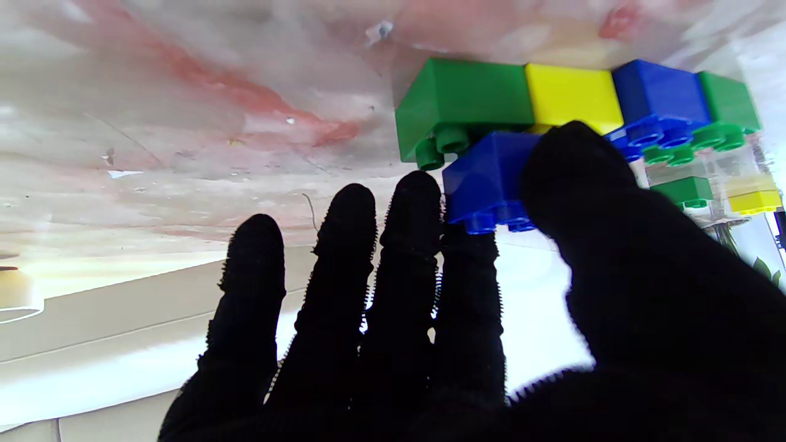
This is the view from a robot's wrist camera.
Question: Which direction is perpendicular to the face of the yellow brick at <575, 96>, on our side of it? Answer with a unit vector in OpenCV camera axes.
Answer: (0.26, -0.14, -0.95)

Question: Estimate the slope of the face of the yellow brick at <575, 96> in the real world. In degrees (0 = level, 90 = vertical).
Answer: 86°

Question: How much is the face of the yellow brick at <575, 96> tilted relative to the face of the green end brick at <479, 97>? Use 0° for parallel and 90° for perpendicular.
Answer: 2°

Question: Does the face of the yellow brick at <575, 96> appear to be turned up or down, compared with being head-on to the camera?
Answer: up

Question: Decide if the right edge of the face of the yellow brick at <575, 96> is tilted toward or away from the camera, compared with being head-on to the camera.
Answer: away from the camera

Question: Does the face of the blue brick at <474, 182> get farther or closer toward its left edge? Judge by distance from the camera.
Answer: farther

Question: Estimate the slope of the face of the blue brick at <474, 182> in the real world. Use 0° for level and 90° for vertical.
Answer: 86°

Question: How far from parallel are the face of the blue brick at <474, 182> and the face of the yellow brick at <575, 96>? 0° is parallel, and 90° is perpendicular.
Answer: 85°

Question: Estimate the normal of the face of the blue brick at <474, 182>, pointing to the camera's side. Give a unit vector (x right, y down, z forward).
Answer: (-0.94, -0.04, -0.35)

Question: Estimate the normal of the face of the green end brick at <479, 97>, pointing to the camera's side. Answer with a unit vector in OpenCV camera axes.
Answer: (0.30, -0.13, -0.95)

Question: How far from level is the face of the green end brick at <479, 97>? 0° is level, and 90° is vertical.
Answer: 85°

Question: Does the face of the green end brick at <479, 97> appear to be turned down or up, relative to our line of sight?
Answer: up

